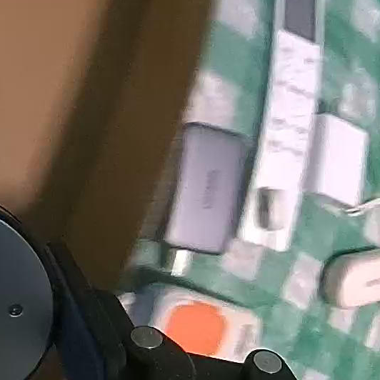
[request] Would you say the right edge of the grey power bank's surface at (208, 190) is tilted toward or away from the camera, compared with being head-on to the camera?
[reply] away
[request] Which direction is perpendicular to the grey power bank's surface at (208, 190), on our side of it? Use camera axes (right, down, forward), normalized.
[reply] (0.42, 0.03, -0.91)
